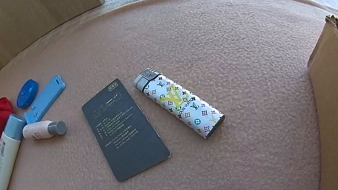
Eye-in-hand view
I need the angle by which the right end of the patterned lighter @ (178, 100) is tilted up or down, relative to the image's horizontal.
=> Down by 35°
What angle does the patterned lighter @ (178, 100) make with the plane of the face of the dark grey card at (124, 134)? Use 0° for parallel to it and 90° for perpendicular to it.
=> 0°
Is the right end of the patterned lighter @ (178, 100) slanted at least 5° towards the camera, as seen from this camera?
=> Yep
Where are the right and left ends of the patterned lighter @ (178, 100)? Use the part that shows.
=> (217, 129) and (138, 74)
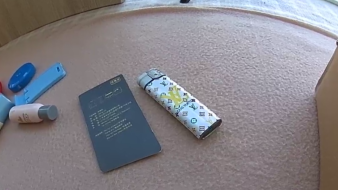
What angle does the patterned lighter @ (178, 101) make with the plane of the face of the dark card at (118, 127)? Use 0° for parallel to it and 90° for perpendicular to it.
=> 0°
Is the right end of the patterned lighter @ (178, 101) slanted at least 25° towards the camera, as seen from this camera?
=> Yep
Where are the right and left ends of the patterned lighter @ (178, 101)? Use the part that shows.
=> (212, 133) and (142, 72)
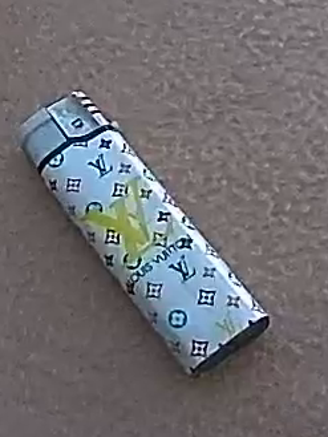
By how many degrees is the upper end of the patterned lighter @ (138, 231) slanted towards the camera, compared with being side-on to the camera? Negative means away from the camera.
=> -25
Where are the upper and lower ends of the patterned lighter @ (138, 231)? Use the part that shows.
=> (43, 107) and (234, 353)
